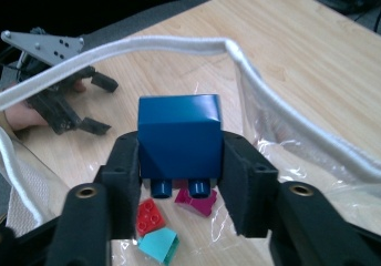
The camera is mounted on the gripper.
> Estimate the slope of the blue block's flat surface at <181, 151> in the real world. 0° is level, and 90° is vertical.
41°
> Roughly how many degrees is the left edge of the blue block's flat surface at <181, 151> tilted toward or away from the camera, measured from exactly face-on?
toward the camera by 3°
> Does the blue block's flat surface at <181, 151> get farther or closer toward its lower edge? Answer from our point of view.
farther
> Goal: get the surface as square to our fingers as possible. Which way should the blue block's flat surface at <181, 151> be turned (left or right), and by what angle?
turn it right by 3°
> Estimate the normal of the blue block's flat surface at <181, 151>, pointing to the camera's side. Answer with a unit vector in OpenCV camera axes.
(0.09, 0.16, -0.98)
